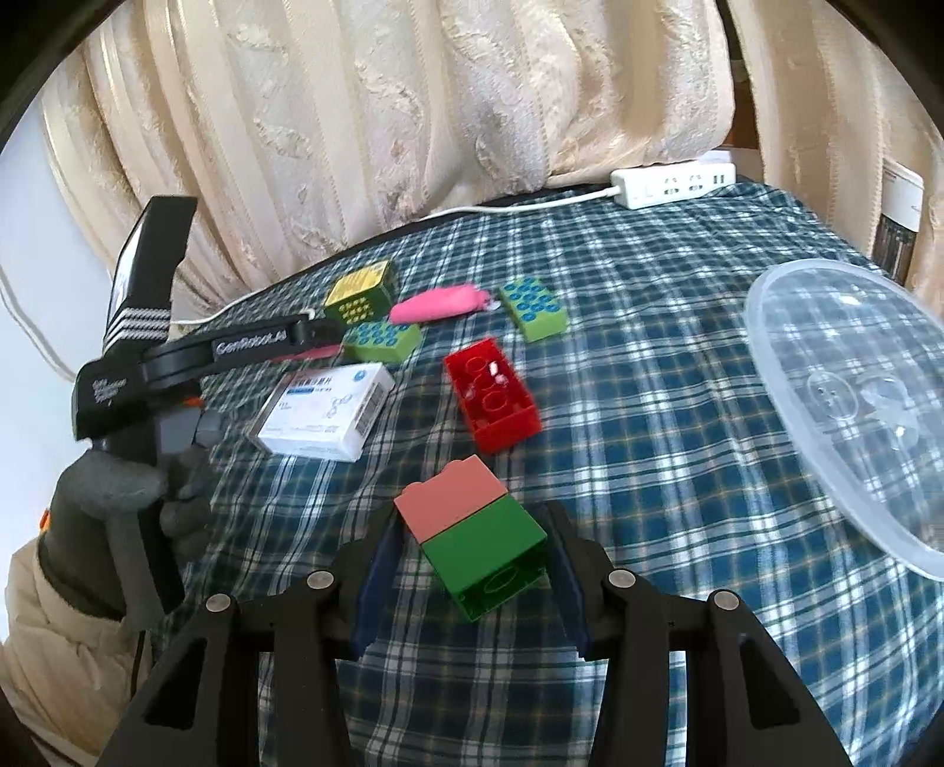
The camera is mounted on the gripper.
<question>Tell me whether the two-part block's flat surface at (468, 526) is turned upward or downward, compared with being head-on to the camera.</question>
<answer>up</answer>
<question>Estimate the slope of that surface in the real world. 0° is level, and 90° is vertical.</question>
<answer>9 degrees</answer>
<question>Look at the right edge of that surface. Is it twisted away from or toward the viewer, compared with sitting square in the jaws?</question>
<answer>toward</answer>
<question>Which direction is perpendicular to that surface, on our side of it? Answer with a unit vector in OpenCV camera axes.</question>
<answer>[-0.15, -0.77, -0.63]</answer>
